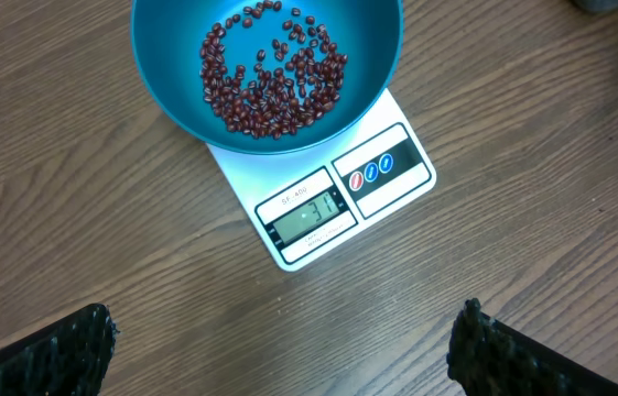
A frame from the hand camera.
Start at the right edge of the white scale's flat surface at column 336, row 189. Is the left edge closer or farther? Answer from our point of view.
closer

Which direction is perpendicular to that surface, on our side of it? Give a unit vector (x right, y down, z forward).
(0.11, 0.01, -0.99)

